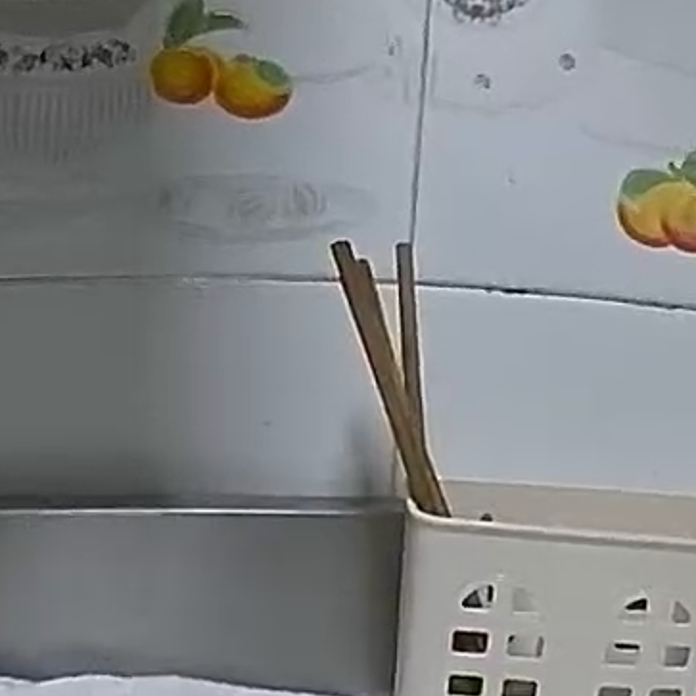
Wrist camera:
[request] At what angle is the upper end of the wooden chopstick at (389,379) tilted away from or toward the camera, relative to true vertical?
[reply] away from the camera by 4 degrees
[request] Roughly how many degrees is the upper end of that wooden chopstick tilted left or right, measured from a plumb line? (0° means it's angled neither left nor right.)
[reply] left by 22 degrees
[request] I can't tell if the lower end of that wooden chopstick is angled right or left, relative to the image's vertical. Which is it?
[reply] right
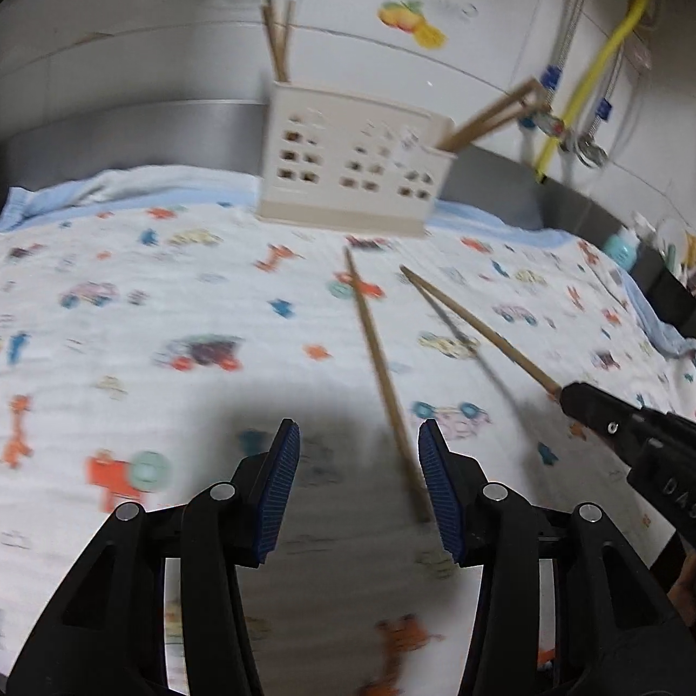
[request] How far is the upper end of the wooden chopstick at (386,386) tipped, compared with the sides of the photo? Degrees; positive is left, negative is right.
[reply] 16
